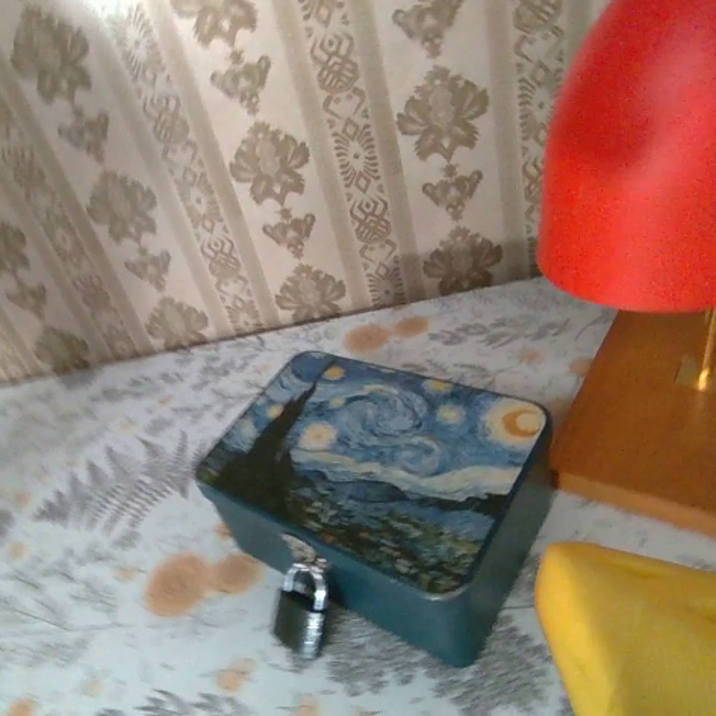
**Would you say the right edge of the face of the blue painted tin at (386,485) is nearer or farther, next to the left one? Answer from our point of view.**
nearer

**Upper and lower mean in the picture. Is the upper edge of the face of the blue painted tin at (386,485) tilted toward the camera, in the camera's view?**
no

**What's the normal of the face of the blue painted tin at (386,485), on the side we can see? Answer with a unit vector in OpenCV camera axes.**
[-0.21, -0.75, -0.63]

